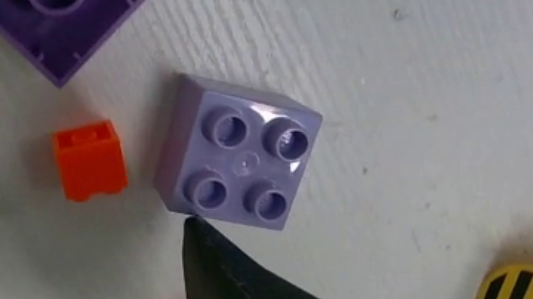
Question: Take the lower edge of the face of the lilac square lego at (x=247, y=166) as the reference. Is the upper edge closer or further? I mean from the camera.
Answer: Closer

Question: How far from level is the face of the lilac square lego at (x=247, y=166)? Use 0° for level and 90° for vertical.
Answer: 2°

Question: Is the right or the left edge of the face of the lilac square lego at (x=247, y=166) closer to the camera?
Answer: Left

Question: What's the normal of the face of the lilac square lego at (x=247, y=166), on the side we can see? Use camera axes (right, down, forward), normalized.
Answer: [0.37, 0.34, -0.86]

